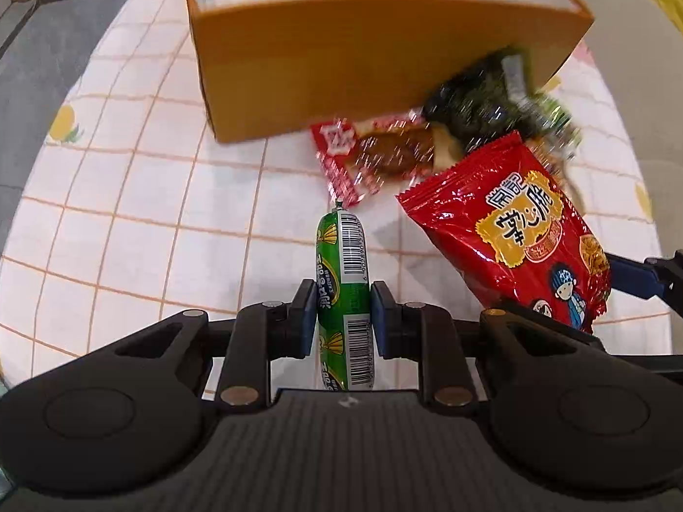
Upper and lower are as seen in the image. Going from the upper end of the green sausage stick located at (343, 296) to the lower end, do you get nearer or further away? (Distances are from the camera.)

Nearer.

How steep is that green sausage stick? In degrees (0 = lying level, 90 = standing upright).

0°.

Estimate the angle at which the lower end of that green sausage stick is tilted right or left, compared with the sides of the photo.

4° right.

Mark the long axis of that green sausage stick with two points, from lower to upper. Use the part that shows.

(350, 391) and (337, 200)

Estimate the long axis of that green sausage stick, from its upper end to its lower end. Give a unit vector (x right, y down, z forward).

[0.06, 0.96, -0.26]

